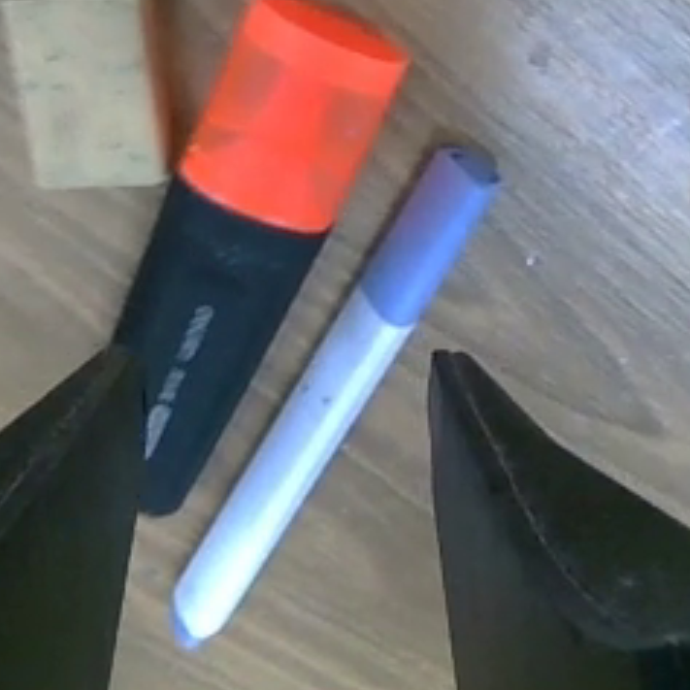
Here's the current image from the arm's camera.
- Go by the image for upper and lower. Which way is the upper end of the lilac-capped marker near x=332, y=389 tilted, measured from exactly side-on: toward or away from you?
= toward me
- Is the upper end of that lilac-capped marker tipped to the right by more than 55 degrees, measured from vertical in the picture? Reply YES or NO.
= NO
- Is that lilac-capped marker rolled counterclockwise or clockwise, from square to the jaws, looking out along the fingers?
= clockwise
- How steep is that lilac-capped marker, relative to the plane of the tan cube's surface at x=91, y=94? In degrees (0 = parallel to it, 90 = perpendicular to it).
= 0 degrees
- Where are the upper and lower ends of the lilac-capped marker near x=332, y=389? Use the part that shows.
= x=476, y=148 and x=180, y=644
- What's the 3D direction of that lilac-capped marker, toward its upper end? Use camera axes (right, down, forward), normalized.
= x=0.43, y=-0.74, z=-0.52
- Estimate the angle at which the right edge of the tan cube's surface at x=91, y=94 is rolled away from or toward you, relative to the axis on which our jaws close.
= toward me by 2 degrees
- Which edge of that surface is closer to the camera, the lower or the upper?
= the upper edge
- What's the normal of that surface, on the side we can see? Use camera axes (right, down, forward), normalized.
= x=-0.03, y=0.56, z=-0.83
